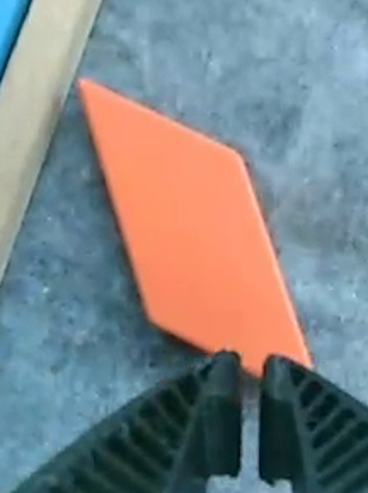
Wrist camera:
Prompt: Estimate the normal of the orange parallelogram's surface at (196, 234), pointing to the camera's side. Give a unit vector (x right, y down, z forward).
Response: x=-0.04, y=-0.14, z=-0.99

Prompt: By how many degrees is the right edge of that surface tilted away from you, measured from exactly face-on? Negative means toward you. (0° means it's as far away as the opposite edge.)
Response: -1

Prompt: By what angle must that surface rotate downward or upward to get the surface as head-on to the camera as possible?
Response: Turn it downward by 9°

